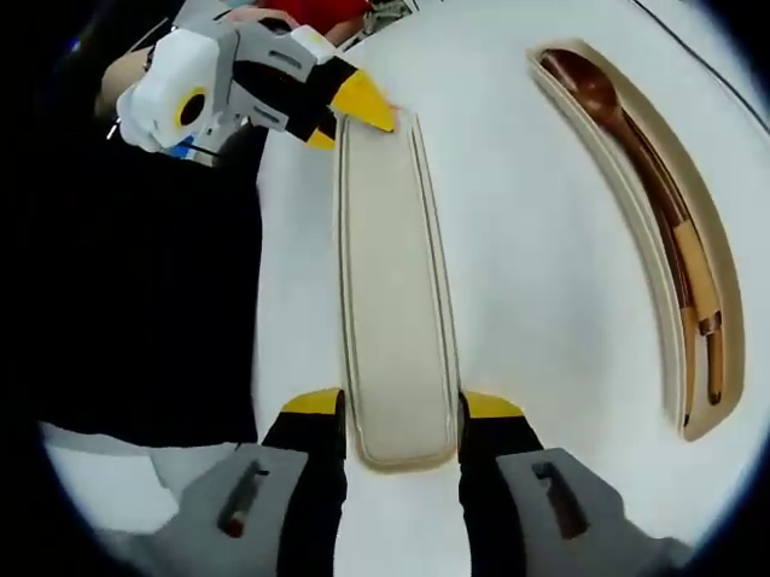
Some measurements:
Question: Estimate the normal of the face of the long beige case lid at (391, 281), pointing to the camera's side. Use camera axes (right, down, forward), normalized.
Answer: x=-0.04, y=-0.21, z=-0.98

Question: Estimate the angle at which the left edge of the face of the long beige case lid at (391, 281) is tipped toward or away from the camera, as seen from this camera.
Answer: away by 1 degree

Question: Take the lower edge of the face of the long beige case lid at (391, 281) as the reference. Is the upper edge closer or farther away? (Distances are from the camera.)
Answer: farther away

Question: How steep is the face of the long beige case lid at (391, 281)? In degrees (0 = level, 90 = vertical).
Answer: 33 degrees

